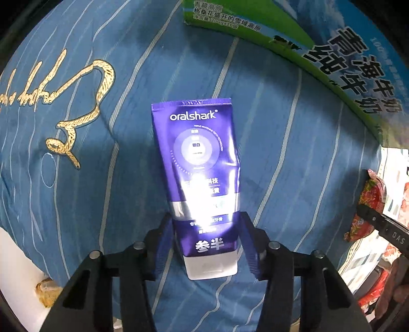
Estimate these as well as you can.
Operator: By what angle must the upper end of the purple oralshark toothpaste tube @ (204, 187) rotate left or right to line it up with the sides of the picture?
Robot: turn it 6 deg right
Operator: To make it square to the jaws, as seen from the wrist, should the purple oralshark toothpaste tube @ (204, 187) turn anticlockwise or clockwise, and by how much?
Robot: turn it 6 deg clockwise
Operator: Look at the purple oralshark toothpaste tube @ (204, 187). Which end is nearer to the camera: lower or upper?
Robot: the upper end
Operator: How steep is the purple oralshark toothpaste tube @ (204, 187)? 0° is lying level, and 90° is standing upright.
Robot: 3 deg
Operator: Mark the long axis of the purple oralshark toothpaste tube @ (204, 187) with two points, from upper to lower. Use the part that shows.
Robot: (194, 97) and (214, 277)
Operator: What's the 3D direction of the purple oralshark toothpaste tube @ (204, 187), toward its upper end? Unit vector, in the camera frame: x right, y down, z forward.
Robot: [-0.10, -0.98, -0.16]
